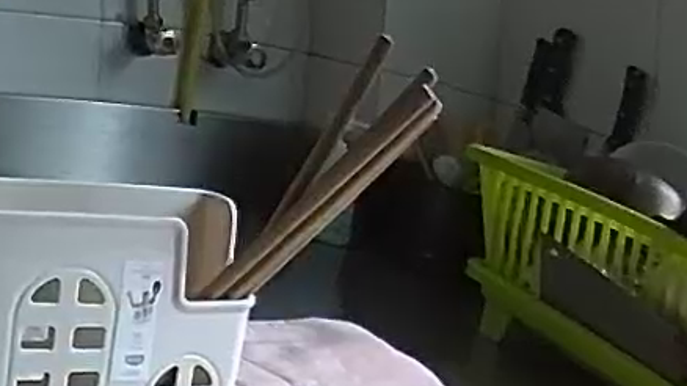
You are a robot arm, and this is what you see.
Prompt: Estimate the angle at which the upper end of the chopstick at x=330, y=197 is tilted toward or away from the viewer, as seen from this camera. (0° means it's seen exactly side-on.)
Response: Toward by 7°

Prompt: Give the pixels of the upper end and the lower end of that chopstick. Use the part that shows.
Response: x=442, y=82 and x=214, y=312

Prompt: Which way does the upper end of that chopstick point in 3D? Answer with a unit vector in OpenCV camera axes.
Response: (0.72, -0.69, -0.10)

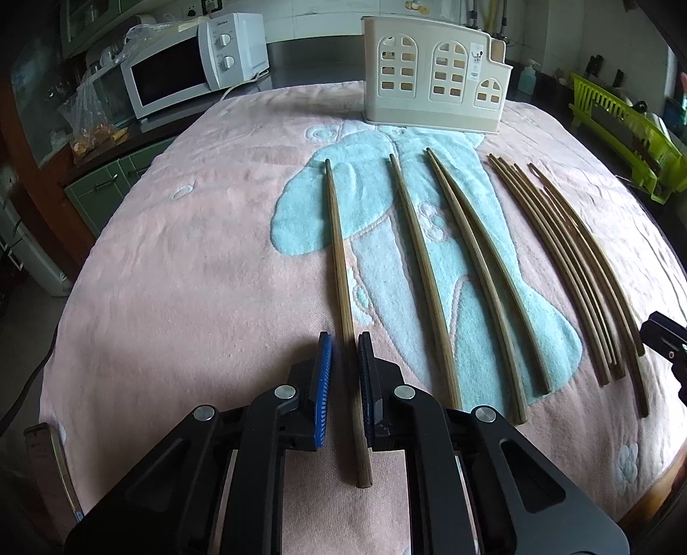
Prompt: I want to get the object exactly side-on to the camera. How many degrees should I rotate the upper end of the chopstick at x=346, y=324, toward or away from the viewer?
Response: Turn it toward the viewer by 38°

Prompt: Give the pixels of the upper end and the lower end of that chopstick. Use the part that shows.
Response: x=328, y=159 and x=366, y=488

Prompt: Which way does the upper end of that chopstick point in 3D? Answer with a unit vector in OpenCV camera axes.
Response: (-0.10, -0.82, 0.57)

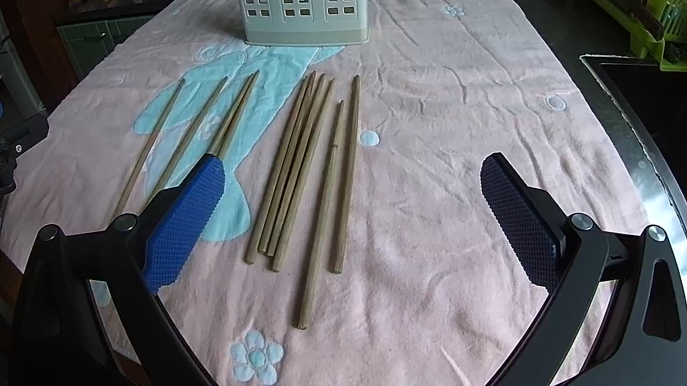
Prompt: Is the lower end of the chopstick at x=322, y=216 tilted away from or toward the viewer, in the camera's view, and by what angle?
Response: Toward by 31°

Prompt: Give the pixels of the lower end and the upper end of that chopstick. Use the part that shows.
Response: x=302, y=329 and x=342, y=100

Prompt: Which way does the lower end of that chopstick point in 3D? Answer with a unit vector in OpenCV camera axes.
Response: (-0.11, 0.85, -0.52)

